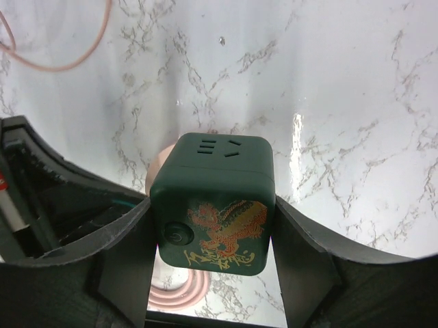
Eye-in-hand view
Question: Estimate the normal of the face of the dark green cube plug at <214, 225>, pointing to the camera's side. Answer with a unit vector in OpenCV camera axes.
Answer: [-0.14, 0.43, -0.89]

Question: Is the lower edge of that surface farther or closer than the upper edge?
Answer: farther

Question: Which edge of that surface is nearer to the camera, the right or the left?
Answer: right

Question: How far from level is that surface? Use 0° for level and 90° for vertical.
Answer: 10 deg

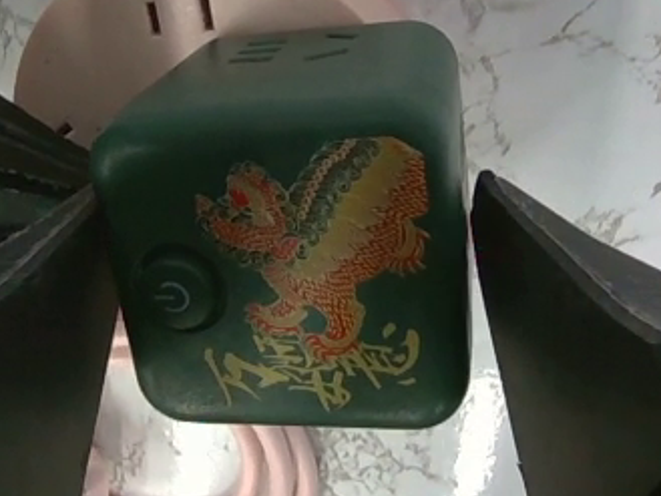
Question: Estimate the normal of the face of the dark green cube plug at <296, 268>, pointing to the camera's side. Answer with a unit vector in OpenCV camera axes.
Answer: [-0.14, 0.49, -0.86]

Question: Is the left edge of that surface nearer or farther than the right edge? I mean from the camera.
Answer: farther

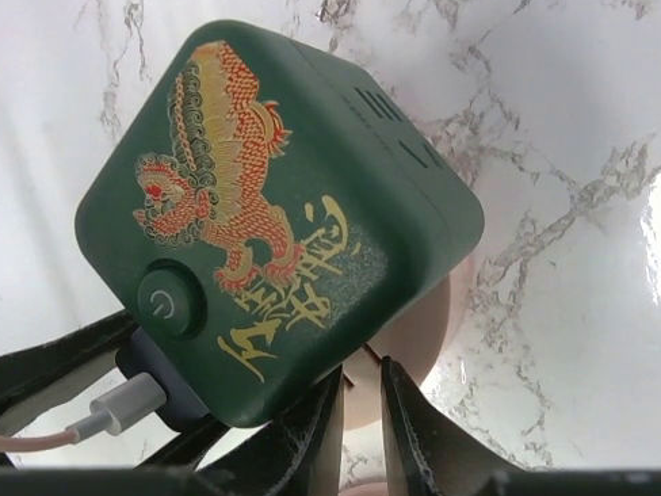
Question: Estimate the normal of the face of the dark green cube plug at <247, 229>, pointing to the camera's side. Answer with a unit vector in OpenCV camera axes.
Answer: [-0.42, 0.16, -0.89]

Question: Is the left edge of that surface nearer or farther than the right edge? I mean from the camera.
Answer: farther

